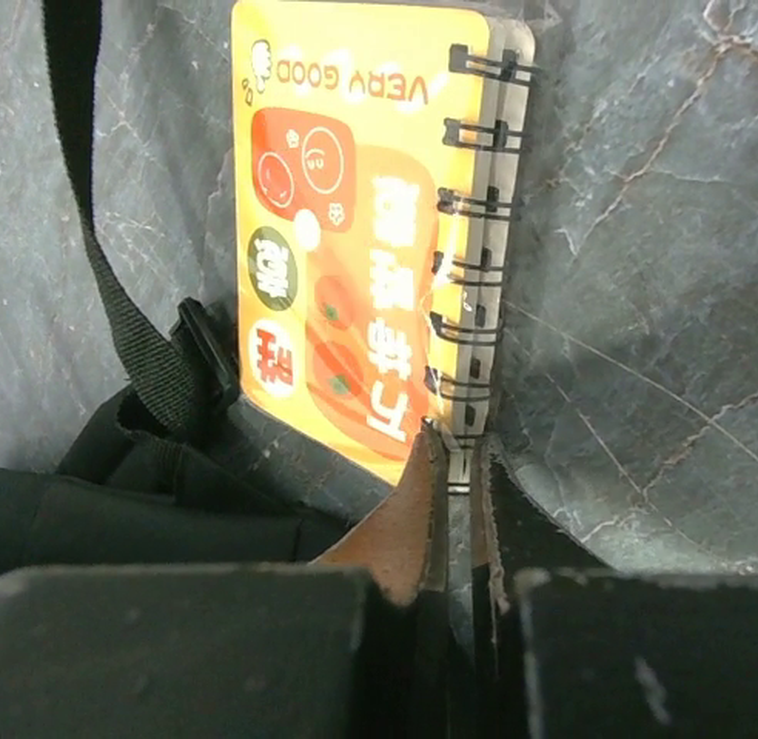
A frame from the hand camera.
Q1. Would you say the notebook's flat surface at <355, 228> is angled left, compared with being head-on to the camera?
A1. yes

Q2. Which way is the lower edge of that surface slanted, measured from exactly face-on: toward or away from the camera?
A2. away from the camera

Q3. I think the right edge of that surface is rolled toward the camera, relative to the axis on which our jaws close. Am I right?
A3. yes

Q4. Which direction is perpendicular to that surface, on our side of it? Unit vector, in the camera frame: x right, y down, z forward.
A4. [-0.70, 0.26, -0.67]

